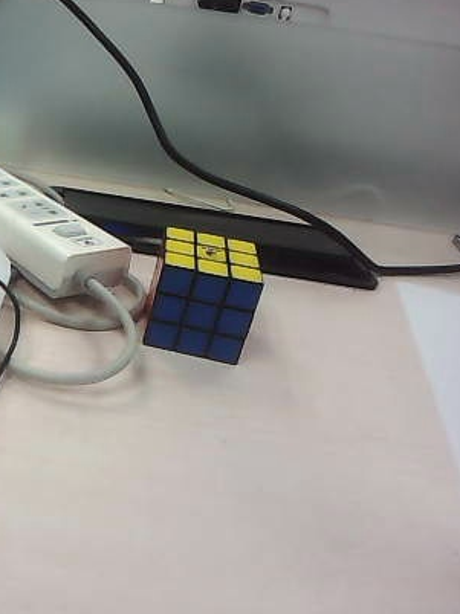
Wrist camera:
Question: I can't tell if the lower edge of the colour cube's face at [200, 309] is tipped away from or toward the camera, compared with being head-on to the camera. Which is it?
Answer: away

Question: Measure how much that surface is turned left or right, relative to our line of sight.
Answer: right by 2 degrees

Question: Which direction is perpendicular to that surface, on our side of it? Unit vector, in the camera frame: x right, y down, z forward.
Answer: x=0.06, y=0.50, z=-0.86

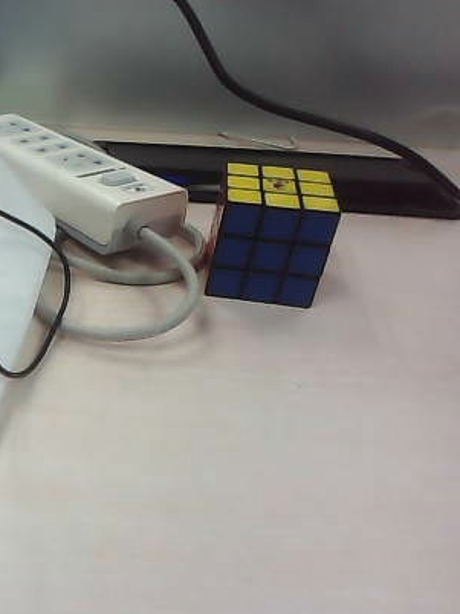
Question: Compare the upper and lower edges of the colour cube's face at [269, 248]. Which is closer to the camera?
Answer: upper

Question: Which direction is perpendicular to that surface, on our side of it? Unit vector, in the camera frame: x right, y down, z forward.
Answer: x=0.02, y=0.52, z=-0.86

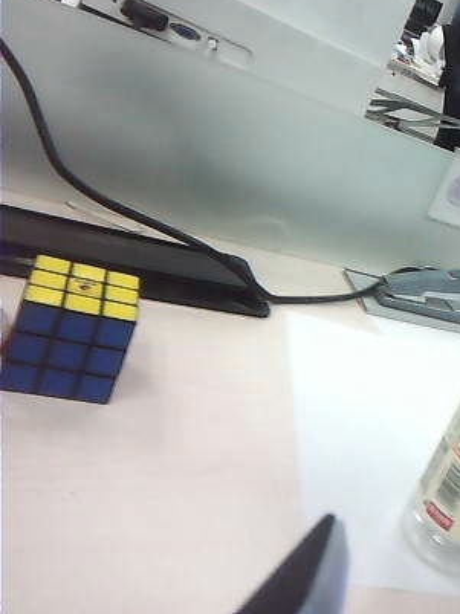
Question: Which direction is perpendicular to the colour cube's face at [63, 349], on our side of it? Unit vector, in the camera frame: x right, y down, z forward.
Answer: x=0.09, y=0.49, z=-0.87

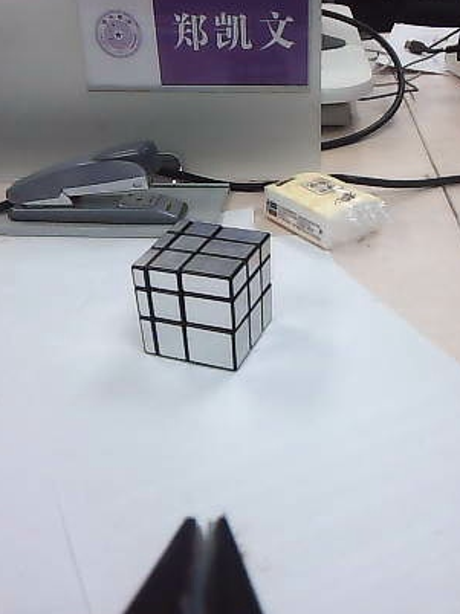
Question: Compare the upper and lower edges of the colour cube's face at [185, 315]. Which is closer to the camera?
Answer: upper

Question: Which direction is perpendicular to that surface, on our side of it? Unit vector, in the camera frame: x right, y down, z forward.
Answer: x=-0.38, y=0.51, z=-0.77

